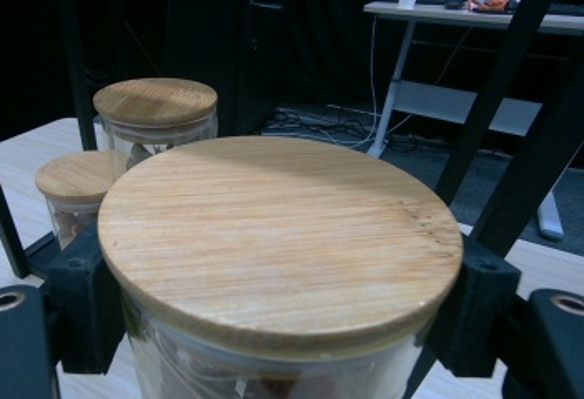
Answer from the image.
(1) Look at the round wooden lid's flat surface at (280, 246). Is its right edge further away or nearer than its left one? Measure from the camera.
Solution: Further away
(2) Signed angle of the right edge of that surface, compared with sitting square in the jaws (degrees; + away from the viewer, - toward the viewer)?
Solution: 1
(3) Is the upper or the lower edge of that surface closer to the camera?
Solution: The lower edge
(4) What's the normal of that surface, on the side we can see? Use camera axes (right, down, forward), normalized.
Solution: (0.11, -0.84, -0.53)
